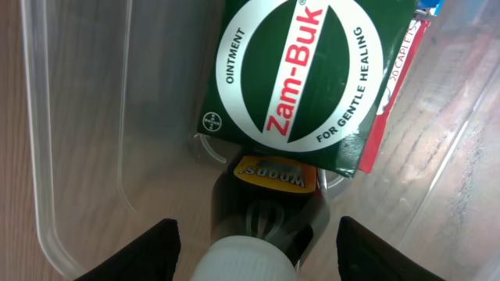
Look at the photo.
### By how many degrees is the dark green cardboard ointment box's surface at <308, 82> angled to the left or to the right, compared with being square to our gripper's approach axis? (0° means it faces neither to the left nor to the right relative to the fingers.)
Left by 11°

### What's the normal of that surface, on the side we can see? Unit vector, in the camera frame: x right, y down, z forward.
[-0.20, 0.27, -0.94]

